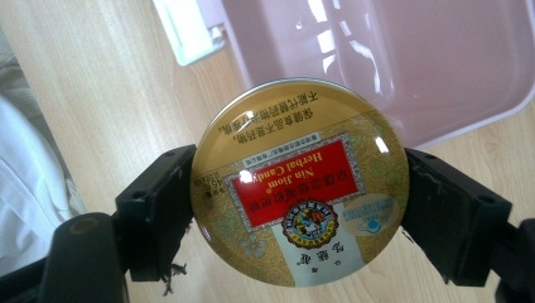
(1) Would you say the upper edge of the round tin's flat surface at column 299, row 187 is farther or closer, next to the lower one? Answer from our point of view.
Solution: closer
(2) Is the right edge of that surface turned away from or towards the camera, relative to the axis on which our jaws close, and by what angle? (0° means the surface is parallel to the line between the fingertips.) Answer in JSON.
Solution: {"direction": "towards", "degrees": 1}
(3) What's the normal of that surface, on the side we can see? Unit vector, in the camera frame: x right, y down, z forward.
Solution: x=-0.02, y=0.18, z=-0.98
